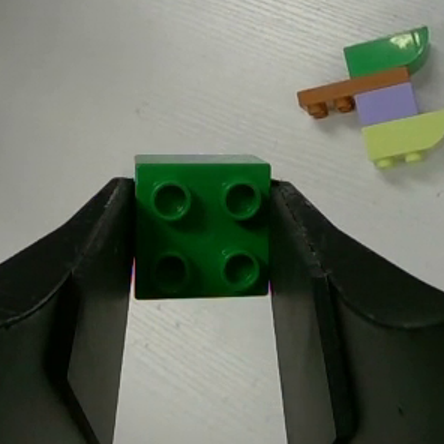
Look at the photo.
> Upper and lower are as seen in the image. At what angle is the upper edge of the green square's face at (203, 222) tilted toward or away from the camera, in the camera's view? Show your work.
Normal (right, down, forward): x=0.11, y=0.11, z=-0.99
Result: toward by 6°
